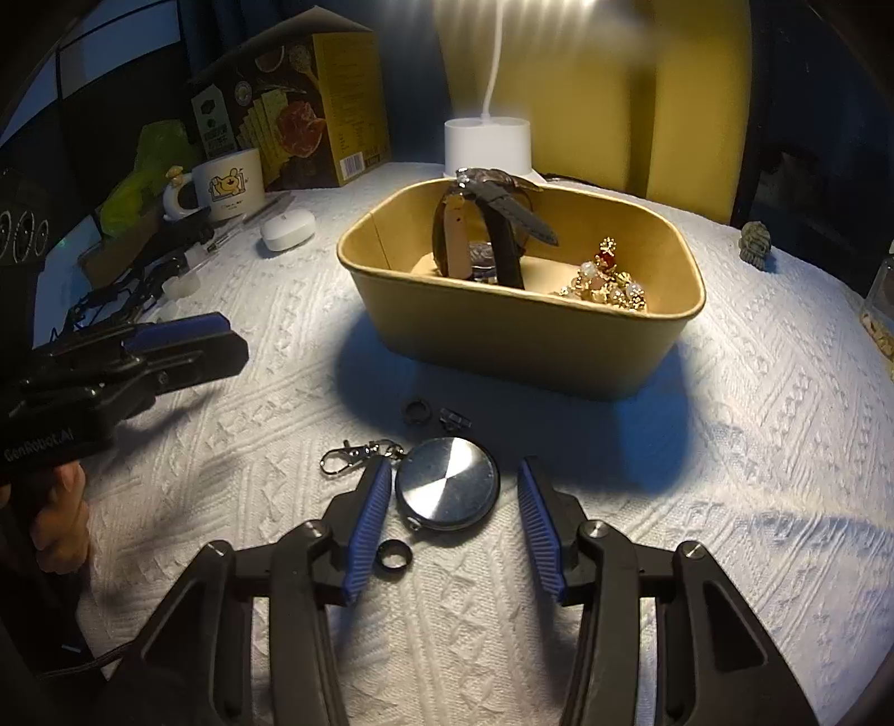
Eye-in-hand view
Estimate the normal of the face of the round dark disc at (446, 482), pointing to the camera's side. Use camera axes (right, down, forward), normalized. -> (-0.07, -0.63, -0.77)
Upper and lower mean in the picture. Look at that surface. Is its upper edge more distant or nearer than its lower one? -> More distant.
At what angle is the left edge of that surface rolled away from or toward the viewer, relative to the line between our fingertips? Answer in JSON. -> {"direction": "away", "degrees": 3}
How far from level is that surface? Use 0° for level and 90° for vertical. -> 2°.
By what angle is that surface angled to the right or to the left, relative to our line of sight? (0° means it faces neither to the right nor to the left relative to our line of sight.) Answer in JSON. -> {"direction": "left", "degrees": 4}
